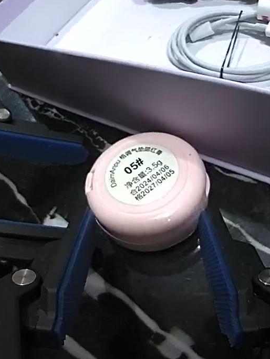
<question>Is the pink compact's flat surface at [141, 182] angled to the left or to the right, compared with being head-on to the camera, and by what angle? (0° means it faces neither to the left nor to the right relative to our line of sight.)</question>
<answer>left by 15°</answer>
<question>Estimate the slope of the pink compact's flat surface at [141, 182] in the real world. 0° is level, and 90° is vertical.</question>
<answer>7°</answer>
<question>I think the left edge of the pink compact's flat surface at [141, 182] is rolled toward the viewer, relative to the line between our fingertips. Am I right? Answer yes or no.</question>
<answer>no</answer>
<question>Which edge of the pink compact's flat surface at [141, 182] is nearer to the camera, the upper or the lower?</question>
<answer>lower</answer>
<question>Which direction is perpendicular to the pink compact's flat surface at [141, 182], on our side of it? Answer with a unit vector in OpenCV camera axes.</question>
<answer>(-0.24, -0.50, -0.83)</answer>
